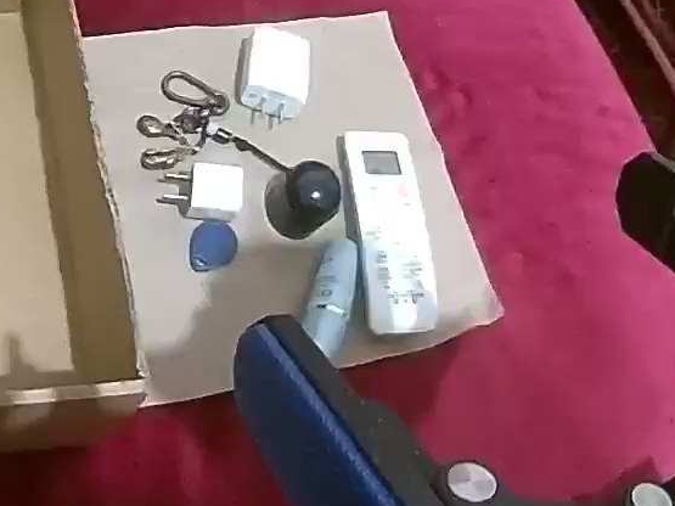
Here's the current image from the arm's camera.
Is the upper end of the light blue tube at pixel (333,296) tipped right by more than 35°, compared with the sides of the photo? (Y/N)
N

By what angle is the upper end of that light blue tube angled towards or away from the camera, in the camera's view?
away from the camera by 40°

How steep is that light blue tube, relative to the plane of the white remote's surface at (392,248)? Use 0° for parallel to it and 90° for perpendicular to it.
11°

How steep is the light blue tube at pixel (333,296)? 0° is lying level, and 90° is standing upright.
10°

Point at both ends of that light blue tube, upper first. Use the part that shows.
(345,237) and (318,354)

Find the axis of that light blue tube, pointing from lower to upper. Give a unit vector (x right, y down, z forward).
[0.15, -0.72, 0.68]

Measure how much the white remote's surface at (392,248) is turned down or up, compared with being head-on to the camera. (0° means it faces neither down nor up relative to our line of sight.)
up by 29°

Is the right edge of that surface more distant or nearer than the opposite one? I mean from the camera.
more distant

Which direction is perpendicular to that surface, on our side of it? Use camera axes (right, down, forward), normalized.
[0.35, -0.44, -0.83]

